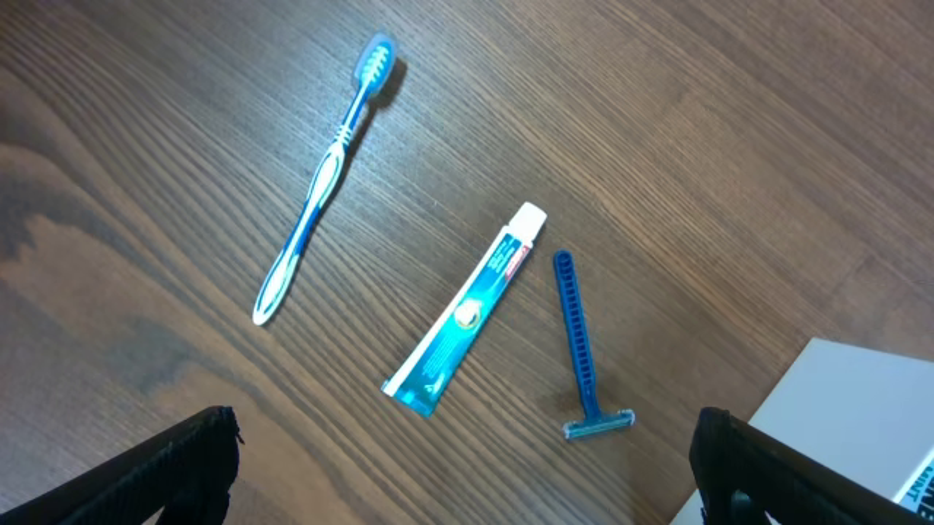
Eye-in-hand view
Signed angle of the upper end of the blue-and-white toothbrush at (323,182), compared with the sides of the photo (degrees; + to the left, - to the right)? -24
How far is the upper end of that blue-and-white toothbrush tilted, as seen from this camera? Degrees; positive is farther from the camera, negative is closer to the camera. -5
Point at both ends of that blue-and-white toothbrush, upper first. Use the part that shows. (388,37) and (259,325)
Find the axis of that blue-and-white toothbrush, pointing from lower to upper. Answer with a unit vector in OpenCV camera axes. x=0.44, y=-0.89, z=-0.09
